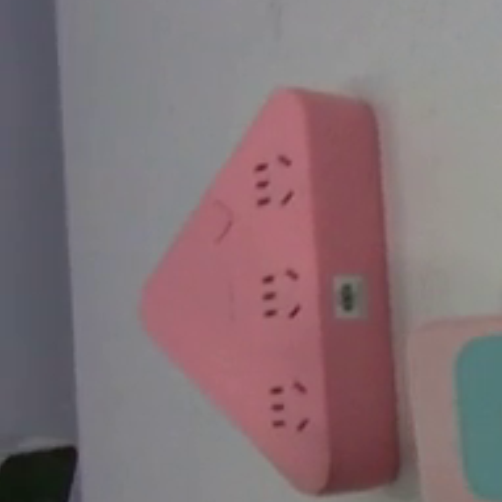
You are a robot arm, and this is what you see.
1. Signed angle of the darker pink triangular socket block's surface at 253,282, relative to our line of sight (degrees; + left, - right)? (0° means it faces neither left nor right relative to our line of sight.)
57
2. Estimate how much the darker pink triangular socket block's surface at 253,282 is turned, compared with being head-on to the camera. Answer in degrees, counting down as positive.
-1
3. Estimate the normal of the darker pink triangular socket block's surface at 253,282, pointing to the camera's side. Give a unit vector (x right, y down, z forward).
(-0.84, -0.03, -0.55)
